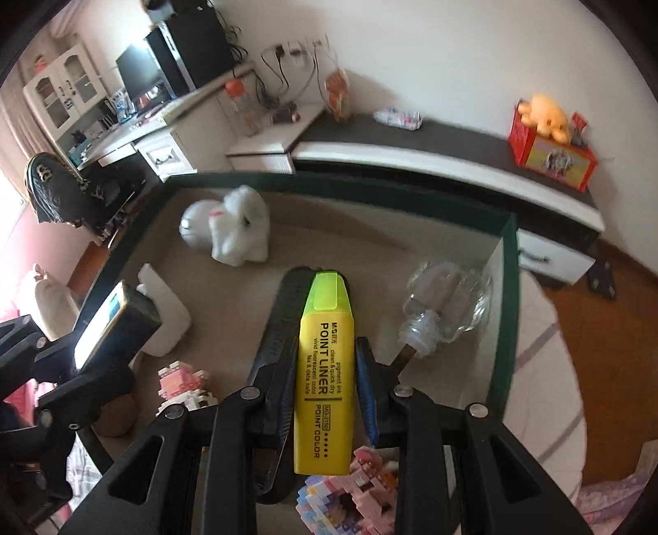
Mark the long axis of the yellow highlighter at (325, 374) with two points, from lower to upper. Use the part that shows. (323, 475) and (327, 272)
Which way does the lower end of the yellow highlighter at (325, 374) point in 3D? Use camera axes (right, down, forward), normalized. (-0.01, 0.80, -0.61)
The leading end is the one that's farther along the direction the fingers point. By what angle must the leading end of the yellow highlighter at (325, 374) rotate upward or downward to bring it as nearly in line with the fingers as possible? Turn it downward by 41°
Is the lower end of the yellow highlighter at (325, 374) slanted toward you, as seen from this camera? Yep
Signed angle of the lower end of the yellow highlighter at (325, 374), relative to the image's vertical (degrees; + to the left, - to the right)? 1
